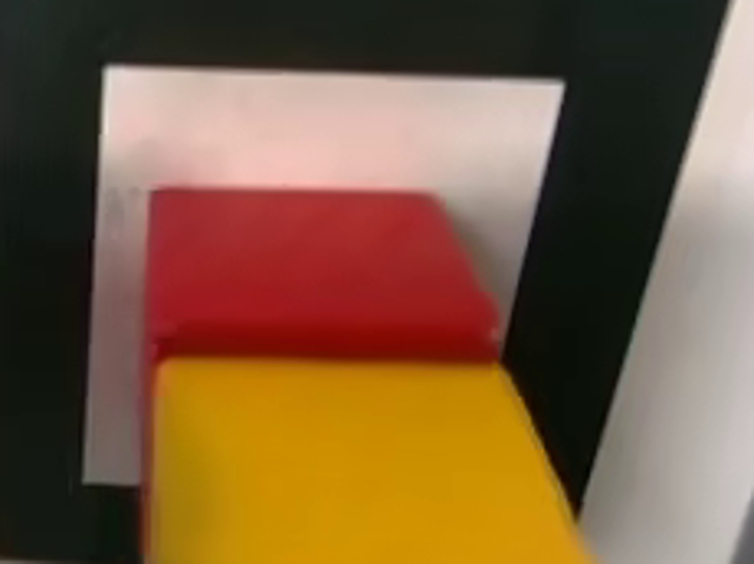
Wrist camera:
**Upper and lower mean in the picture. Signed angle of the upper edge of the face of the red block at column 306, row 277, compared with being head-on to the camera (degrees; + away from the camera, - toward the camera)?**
63

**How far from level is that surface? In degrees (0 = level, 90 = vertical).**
90 deg.

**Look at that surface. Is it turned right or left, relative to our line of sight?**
Right.

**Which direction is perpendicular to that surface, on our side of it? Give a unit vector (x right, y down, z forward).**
x=0.10, y=-0.89, z=-0.45

